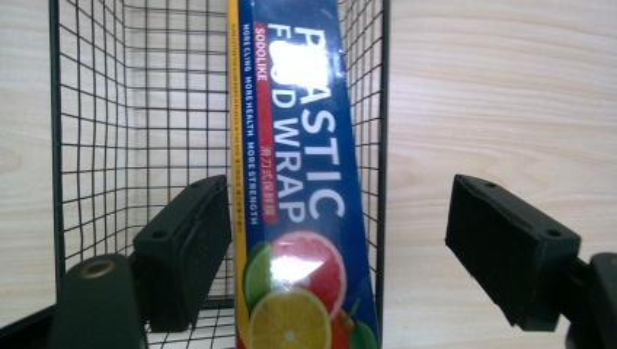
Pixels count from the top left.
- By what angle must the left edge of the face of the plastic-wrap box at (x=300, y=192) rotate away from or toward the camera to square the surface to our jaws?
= Turn it 13° away from the camera.
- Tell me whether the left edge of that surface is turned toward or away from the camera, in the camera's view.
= Toward the camera.
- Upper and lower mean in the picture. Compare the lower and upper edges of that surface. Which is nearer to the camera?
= The lower edge.
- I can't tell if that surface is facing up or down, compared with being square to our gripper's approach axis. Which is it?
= Up.
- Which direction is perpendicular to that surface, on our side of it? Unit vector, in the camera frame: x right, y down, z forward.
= (0.22, -0.23, -0.95)
